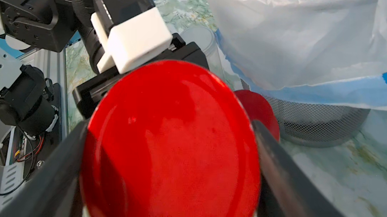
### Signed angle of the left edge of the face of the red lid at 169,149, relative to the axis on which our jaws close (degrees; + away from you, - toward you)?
3

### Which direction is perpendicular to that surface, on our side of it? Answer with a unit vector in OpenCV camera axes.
[0.06, -0.08, -0.99]

